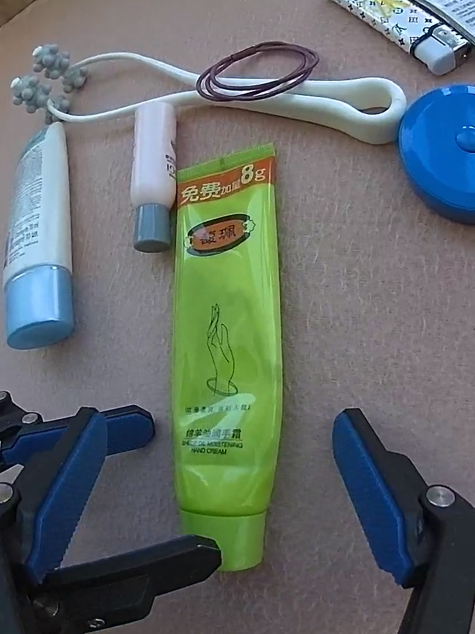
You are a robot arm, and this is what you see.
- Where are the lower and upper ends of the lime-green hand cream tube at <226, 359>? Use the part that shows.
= <226, 572> and <225, 144>
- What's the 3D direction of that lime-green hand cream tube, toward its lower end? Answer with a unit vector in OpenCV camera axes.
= (0.01, 0.96, -0.27)
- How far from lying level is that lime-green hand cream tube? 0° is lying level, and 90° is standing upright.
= 4 degrees
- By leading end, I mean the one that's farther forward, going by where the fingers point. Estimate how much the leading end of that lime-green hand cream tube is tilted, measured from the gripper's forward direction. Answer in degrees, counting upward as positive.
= 58
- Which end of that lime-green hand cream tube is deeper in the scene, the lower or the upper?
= upper
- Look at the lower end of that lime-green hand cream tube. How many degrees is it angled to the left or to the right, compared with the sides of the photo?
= 0 degrees
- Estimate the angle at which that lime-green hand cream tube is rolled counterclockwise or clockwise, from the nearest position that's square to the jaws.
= 0 degrees
